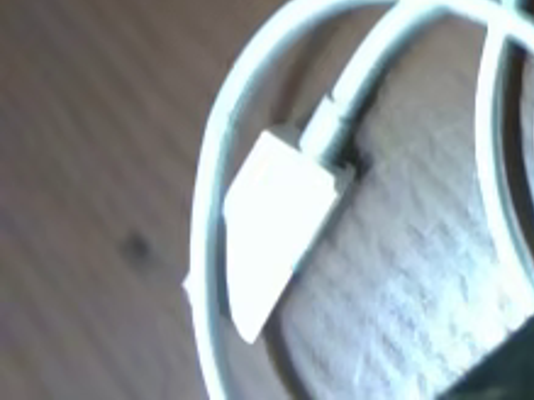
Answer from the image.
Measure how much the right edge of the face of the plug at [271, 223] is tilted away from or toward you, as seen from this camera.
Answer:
toward me by 38°
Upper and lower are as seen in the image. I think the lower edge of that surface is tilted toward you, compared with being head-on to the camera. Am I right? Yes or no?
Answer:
no
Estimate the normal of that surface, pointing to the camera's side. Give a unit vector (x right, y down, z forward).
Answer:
x=-0.61, y=0.16, z=-0.78
